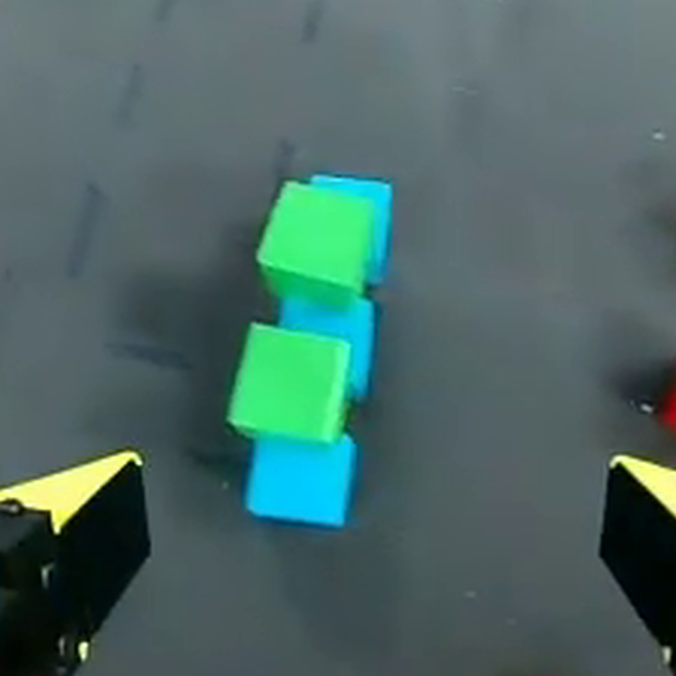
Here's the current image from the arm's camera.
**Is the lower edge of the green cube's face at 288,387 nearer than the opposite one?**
Yes

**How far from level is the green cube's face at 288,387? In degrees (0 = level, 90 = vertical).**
2°

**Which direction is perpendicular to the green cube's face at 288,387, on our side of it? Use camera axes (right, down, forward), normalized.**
x=-0.03, y=-0.29, z=-0.96

